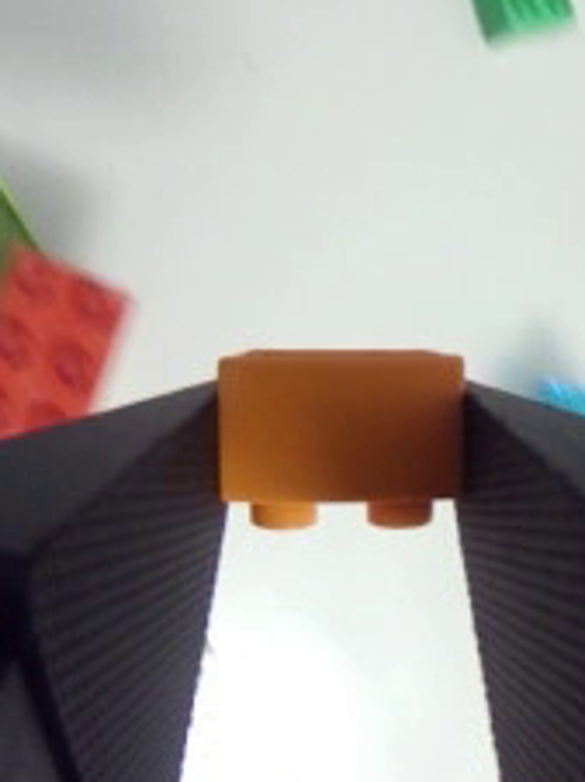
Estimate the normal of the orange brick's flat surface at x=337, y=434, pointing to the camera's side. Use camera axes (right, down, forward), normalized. [-0.04, 0.14, -0.99]
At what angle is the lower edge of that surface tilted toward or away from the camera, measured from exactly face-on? 11 degrees away
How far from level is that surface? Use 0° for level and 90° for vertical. 20 degrees
